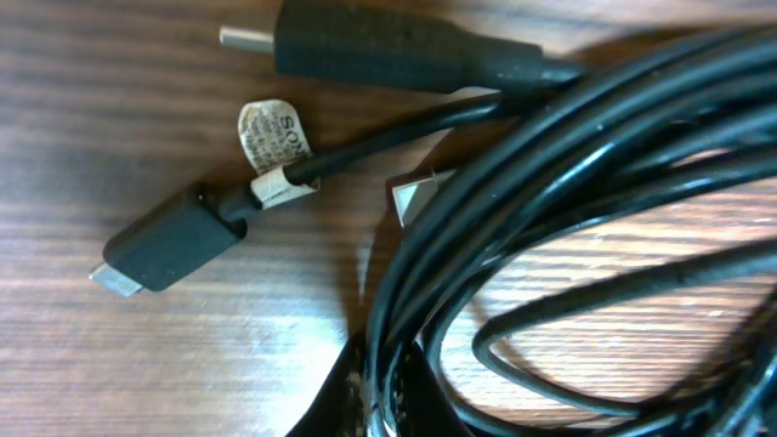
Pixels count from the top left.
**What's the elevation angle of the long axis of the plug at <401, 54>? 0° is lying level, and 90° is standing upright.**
2 deg

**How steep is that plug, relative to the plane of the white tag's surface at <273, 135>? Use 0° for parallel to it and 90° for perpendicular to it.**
2 deg

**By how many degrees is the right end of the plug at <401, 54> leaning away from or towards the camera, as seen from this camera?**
4 deg away from the camera

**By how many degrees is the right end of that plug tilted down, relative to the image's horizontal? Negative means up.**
6

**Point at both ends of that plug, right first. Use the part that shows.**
<580, 72> and <220, 37>

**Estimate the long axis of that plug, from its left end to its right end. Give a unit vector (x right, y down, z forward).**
x=1.00, y=0.07, z=0.06

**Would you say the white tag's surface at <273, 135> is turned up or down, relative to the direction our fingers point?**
down

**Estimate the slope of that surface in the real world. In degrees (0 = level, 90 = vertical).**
0 deg

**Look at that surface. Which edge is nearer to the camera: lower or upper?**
the upper edge

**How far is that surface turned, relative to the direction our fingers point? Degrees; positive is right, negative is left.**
3

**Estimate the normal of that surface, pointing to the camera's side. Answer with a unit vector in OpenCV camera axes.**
x=0.05, y=0.58, z=-0.81

